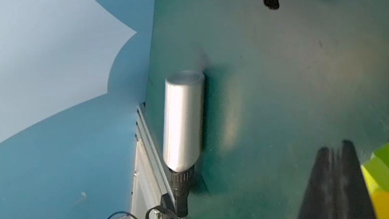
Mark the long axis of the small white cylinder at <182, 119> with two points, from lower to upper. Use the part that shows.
<181, 171> and <183, 71>
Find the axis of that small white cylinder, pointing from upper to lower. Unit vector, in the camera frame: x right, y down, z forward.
[0.03, 0.88, 0.48]
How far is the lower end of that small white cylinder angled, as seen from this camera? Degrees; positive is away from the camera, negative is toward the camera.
30
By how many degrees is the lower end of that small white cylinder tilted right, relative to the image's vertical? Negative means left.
-2
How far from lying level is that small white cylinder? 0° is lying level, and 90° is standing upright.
1°.
